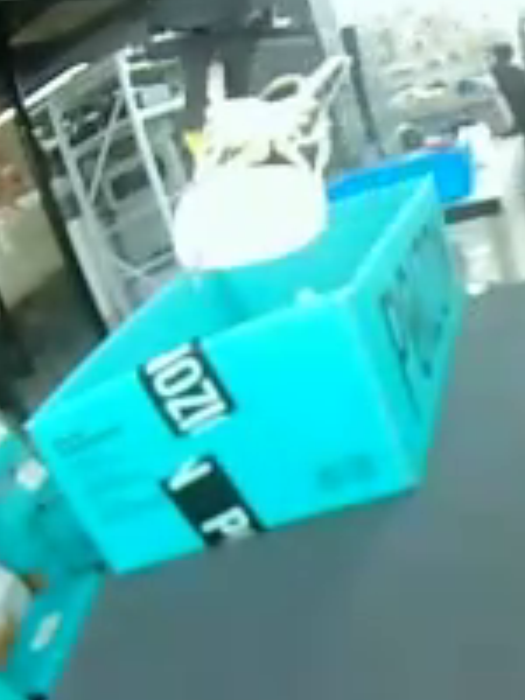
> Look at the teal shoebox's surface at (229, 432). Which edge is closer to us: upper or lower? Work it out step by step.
Normal (right, down, forward): [-0.27, 0.40, -0.87]
Result: upper
